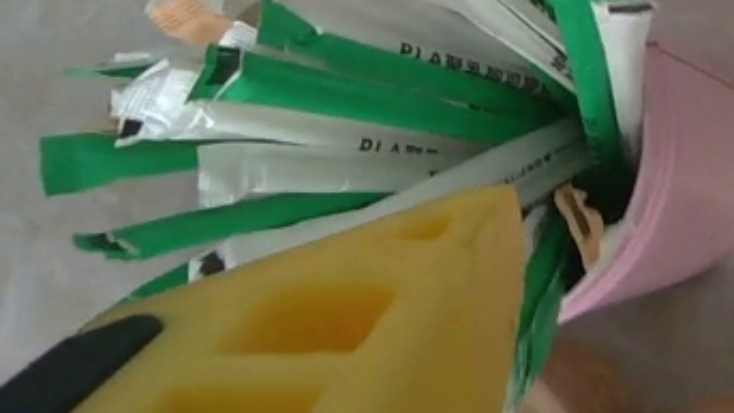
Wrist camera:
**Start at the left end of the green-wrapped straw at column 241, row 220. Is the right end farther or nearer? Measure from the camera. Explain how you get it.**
Ends: right column 383, row 191; left column 73, row 253
Axis, left to right (right, down, forward): [0.93, -0.15, 0.35]
Result: farther

